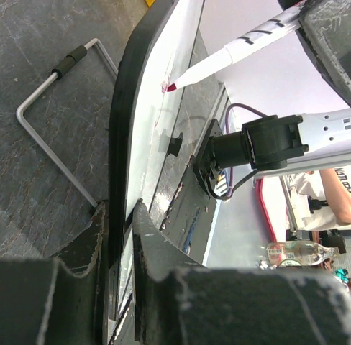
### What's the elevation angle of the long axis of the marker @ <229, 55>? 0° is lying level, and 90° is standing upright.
69°

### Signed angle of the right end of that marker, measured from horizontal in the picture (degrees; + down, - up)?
-31

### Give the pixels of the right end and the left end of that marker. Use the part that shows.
<307, 8> and <167, 91>

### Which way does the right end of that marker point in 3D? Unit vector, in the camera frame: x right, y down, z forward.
x=0.88, y=-0.44, z=-0.16

